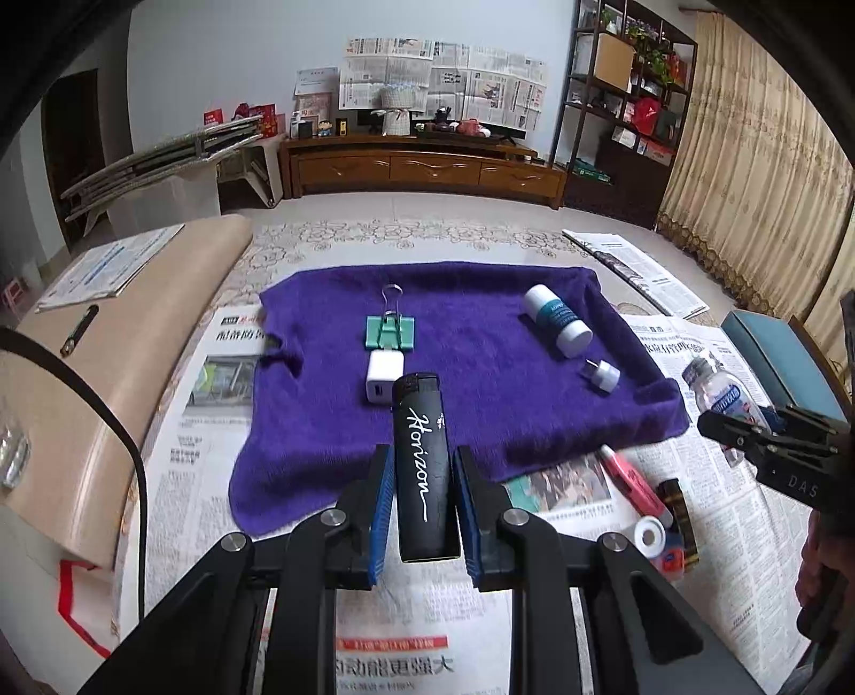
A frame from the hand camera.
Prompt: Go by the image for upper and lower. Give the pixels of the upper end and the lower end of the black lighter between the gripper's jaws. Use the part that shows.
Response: x=416, y=372 and x=428, y=560

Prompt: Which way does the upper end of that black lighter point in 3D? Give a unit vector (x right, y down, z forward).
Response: x=-0.07, y=-0.81, z=0.58

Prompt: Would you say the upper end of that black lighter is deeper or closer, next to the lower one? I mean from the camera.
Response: deeper

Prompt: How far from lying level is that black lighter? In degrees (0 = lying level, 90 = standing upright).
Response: 11 deg

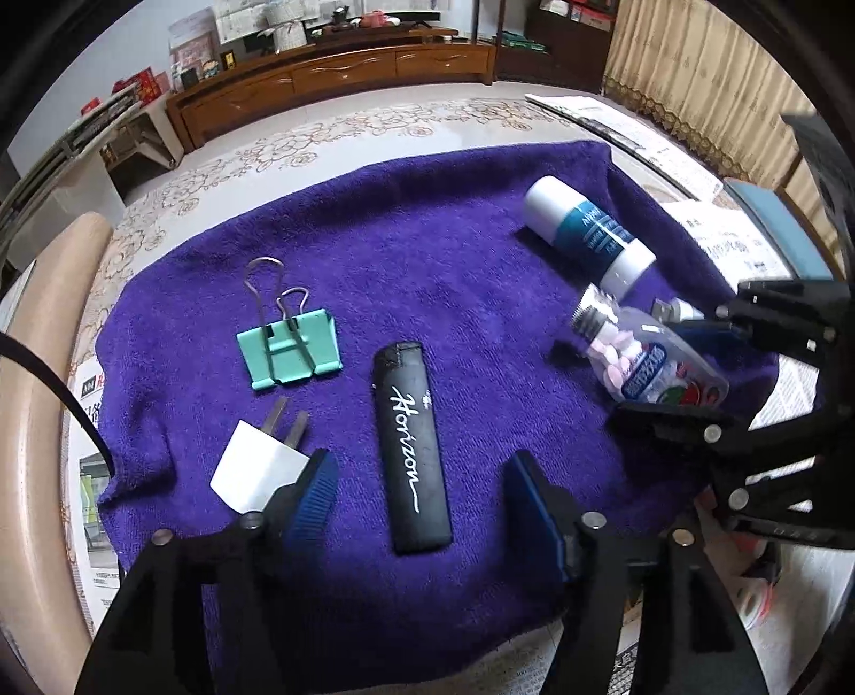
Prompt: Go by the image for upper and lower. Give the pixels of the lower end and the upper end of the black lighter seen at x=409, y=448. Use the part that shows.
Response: x=426, y=552 and x=394, y=342

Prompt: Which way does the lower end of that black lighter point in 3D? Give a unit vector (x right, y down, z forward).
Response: x=0.16, y=0.88, z=-0.45

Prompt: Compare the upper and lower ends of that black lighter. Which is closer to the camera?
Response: lower

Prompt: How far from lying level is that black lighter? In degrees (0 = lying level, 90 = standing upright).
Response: 3 deg

